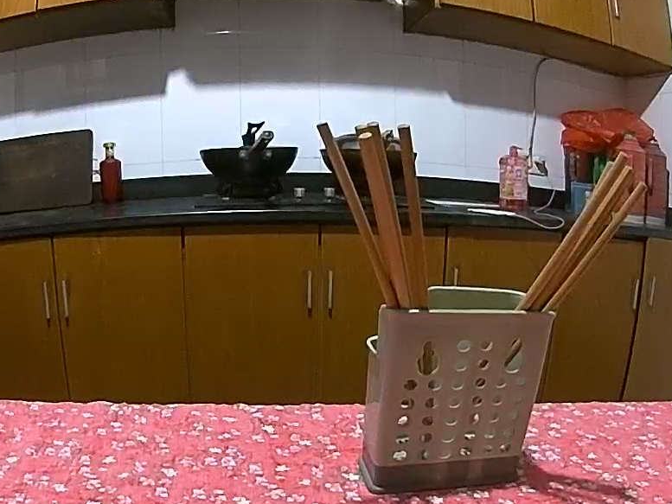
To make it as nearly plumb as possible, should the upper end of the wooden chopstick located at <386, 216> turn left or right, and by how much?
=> turn it 14 degrees right
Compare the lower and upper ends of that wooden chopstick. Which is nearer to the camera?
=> upper
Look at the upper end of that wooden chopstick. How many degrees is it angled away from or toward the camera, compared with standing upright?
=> 24 degrees toward
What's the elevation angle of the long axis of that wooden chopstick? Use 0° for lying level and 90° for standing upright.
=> 63 degrees
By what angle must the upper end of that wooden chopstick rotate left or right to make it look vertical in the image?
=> turn it 12 degrees right
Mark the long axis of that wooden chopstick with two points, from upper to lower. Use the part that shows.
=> <366, 125> and <403, 308>
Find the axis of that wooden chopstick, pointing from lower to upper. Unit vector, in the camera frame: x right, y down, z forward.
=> x=-0.22, y=-0.84, z=-0.50
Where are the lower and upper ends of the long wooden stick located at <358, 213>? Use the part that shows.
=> <392, 305> and <321, 123>
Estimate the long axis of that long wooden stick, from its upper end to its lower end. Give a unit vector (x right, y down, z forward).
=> x=0.35, y=0.88, z=0.32
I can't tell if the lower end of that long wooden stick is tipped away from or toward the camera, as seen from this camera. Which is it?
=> away
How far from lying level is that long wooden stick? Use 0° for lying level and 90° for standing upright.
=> 65 degrees
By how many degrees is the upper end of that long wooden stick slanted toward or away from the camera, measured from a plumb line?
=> 13 degrees toward
